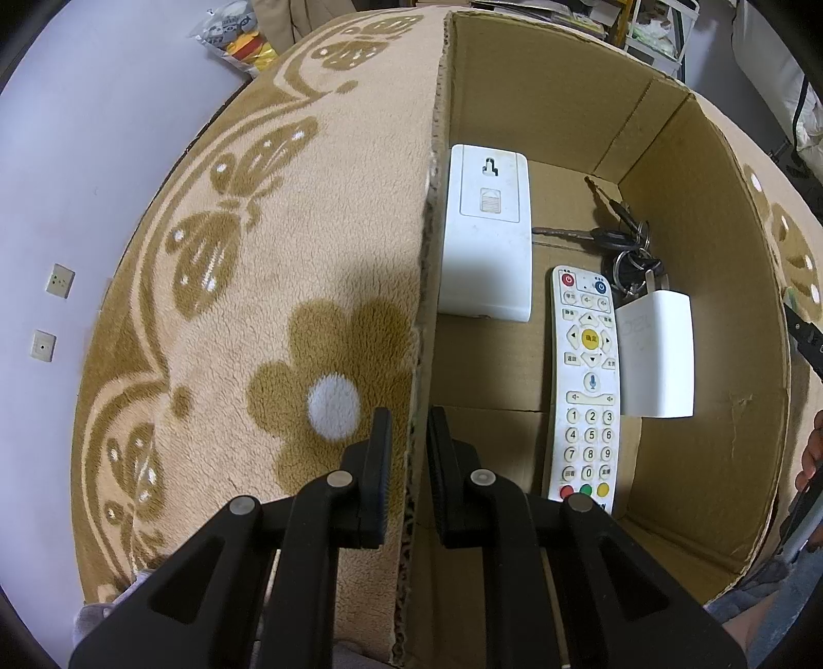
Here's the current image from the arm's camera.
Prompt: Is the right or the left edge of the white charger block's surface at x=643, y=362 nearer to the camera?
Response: The right edge.

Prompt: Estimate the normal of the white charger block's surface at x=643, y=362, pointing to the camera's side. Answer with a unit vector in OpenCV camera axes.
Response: x=-0.98, y=-0.11, z=-0.18

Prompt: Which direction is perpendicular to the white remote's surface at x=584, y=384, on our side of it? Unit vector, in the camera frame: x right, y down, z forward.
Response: x=-0.07, y=-0.29, z=-0.95

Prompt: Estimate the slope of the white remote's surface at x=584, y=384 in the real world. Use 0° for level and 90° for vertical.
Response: 5 degrees.

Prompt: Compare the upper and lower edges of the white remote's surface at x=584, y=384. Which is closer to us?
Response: The lower edge.

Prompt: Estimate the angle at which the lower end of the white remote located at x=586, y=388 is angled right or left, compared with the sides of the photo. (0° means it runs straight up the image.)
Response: 0 degrees.

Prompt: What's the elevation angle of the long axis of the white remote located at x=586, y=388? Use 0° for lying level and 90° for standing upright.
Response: 4 degrees.

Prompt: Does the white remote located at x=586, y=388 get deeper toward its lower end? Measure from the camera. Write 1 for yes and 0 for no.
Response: 0

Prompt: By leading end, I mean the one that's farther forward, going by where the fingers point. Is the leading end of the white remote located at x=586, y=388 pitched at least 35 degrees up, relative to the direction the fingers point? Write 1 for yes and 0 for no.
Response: 1

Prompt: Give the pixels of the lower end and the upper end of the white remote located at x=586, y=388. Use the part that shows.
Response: x=577, y=512 and x=576, y=263

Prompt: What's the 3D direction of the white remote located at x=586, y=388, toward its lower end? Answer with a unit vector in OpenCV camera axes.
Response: x=-0.09, y=0.96, z=-0.28

